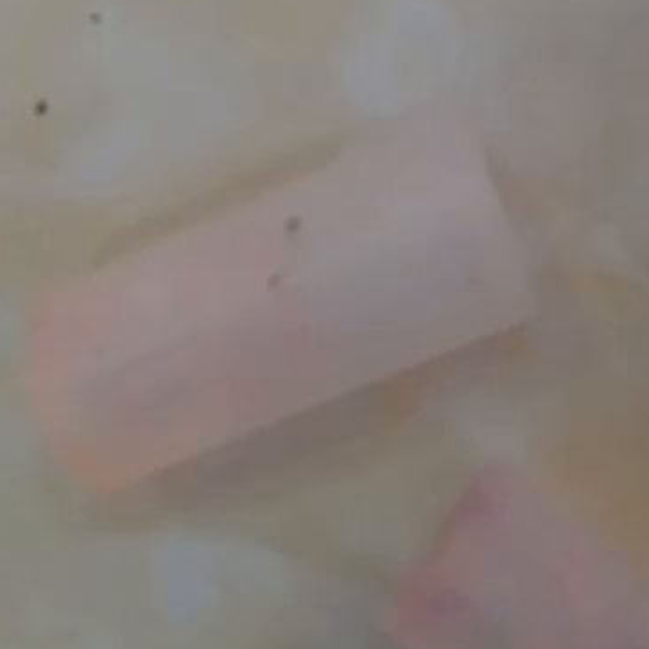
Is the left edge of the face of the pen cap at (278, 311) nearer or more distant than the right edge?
More distant
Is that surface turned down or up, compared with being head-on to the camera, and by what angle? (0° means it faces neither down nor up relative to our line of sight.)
Down by 6 degrees
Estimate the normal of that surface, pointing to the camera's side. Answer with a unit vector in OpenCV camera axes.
x=-0.14, y=0.12, z=-0.98
